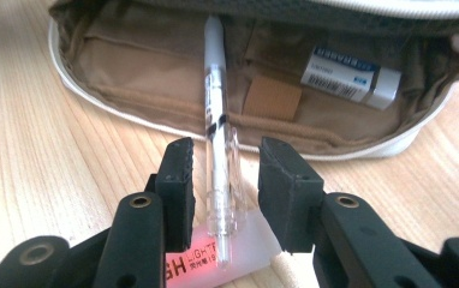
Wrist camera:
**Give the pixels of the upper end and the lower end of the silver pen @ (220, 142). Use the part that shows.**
(210, 16) and (229, 268)

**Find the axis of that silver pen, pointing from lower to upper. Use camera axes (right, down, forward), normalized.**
x=-0.08, y=-0.91, z=0.40

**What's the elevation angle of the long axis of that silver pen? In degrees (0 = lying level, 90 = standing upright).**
0 deg.

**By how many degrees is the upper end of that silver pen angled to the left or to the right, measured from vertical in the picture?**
Left by 4 deg.

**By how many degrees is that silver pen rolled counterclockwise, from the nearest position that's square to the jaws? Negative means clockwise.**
3

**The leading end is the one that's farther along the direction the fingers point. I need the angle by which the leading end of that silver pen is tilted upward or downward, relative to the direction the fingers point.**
Up by 48 deg.

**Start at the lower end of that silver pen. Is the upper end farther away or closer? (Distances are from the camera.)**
Farther away.

